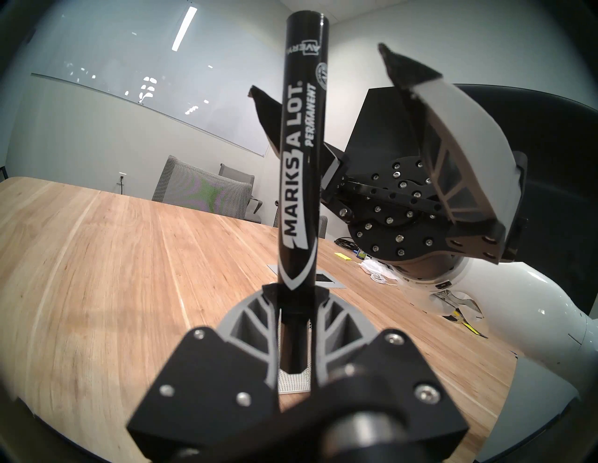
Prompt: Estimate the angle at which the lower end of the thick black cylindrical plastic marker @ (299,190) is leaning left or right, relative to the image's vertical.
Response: 2 degrees left

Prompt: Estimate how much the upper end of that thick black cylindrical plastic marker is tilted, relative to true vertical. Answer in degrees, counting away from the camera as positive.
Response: -3

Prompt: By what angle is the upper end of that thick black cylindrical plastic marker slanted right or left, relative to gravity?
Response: 19 degrees left

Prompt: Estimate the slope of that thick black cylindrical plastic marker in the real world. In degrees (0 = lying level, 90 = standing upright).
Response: 71 degrees

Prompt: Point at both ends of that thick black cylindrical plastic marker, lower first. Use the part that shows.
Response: (294,351) and (306,11)

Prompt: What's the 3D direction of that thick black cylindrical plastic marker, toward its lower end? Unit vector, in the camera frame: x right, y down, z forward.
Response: [-0.04, 0.98, 0.22]

